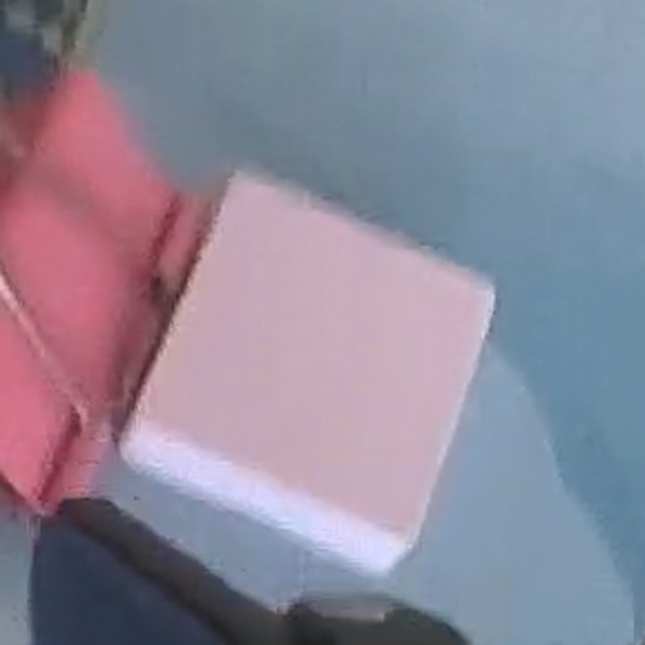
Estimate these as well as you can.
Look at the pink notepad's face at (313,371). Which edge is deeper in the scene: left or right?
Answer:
Right
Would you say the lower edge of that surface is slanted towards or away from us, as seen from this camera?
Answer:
Towards
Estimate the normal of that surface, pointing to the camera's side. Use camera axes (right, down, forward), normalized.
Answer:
(0.29, -0.39, -0.88)
